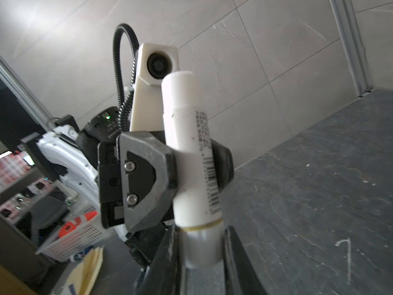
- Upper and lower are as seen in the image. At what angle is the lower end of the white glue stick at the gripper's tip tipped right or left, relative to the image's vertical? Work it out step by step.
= Ends: lower (206, 266); upper (177, 71)
Result: right by 8°
